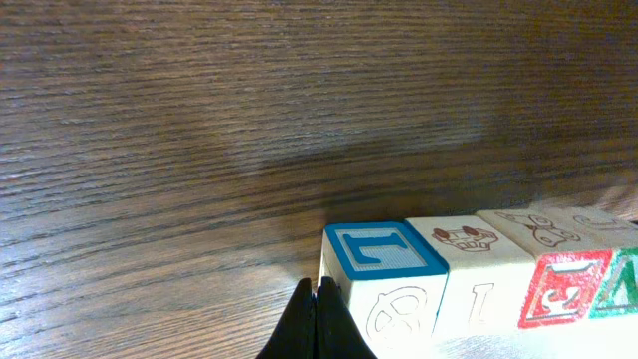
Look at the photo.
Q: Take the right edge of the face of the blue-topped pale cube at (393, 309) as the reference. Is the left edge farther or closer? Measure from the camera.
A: closer
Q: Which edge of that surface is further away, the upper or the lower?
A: lower
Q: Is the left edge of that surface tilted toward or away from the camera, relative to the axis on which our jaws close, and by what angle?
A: 13 degrees toward
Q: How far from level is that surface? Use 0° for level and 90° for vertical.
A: 9 degrees
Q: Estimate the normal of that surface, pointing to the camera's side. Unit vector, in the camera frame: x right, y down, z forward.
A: [0.22, 0.33, -0.92]
